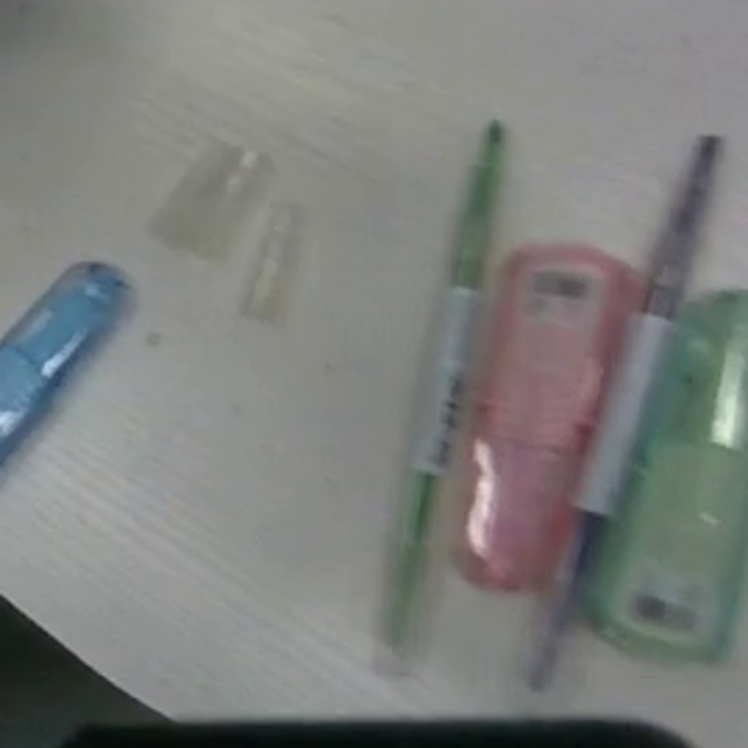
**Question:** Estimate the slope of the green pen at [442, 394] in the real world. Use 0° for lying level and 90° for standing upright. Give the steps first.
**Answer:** Ends: upper [496, 123]; lower [388, 658]
Axis, lower to upper (right, down, forward): [0.18, -0.98, 0.06]
Up: [-0.14, -0.12, -0.98]
Result: 1°.

